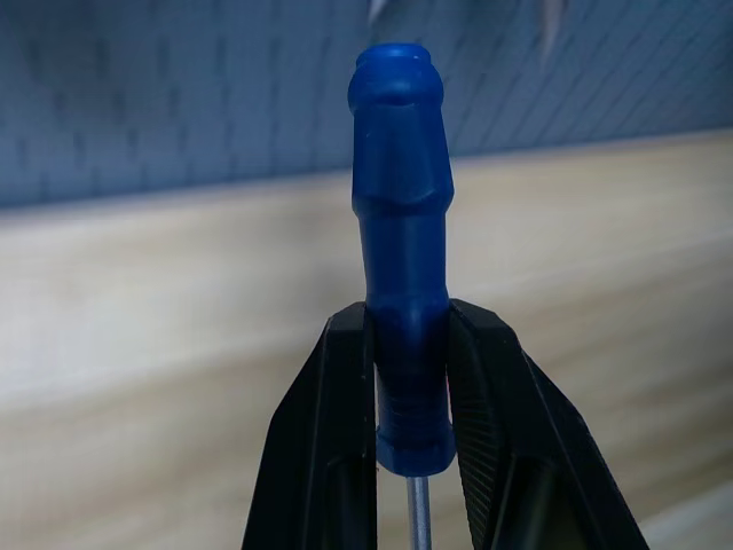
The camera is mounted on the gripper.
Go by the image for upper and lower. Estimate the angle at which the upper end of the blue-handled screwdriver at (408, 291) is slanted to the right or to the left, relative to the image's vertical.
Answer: left by 3 degrees
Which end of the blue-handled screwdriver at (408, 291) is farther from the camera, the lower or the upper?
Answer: lower
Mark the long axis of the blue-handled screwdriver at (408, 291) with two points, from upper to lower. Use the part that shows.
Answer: (395, 43) and (420, 548)
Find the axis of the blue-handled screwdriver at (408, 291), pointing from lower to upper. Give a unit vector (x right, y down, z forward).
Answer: [-0.07, -0.98, -0.18]
